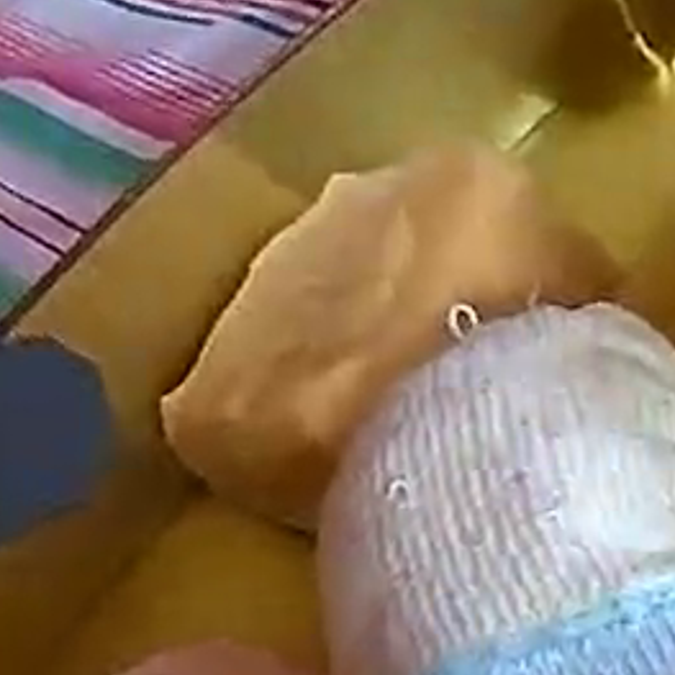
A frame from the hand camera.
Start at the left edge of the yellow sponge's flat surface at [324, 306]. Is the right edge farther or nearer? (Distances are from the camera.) Nearer
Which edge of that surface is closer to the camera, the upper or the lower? Lower
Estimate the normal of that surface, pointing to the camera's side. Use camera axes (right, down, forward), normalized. (-0.68, -0.59, -0.43)
